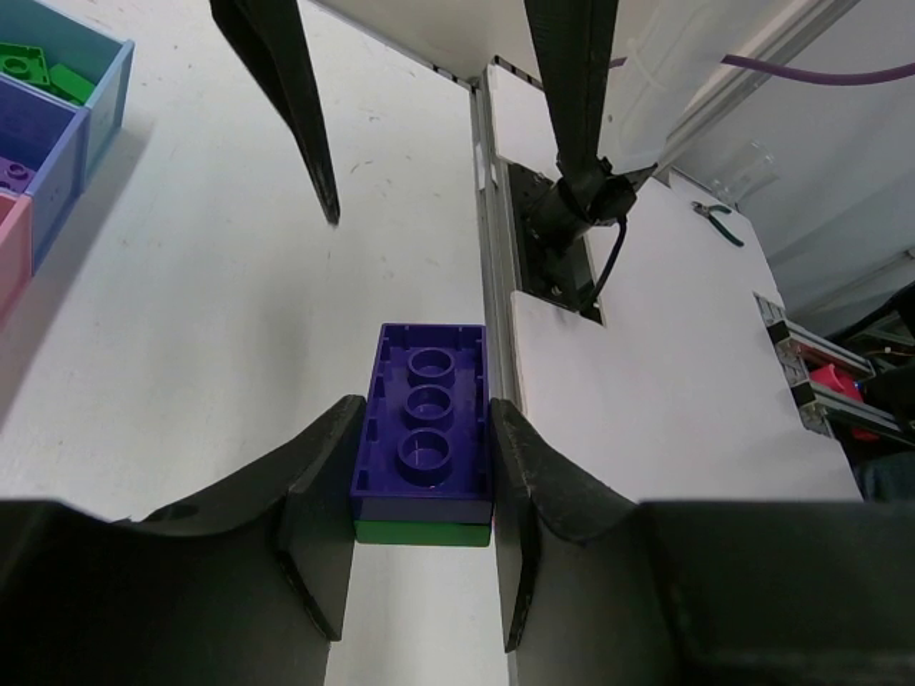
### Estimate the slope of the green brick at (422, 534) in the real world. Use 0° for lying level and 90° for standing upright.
31 degrees.

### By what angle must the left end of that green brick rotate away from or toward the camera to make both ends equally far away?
Turn it toward the camera by 3 degrees.

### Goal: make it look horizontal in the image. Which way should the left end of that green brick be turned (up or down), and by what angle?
Turn it down by 2 degrees.

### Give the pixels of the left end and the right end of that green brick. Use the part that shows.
(354, 532) and (489, 536)

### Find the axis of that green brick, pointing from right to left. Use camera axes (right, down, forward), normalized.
[-1.00, -0.02, 0.00]

